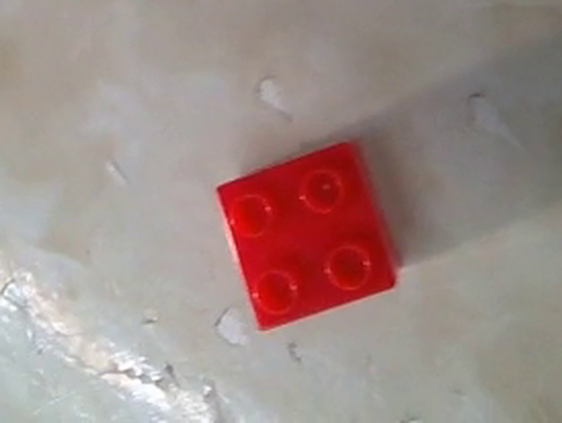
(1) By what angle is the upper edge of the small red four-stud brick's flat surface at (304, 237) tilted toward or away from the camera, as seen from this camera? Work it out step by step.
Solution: Normal (right, down, forward): [-0.19, 0.03, -0.98]
Result: 3 deg toward
